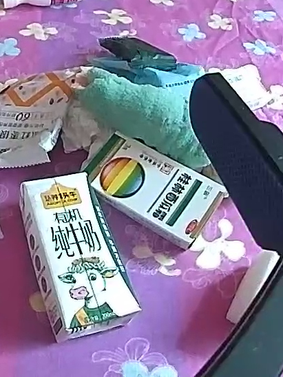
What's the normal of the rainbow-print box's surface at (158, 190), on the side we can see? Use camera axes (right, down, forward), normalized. x=0.01, y=-0.32, z=-0.95
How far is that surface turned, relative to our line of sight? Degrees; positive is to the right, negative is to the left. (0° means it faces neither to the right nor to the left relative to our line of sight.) 3
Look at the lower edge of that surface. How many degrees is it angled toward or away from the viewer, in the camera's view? Toward the viewer by 19°.
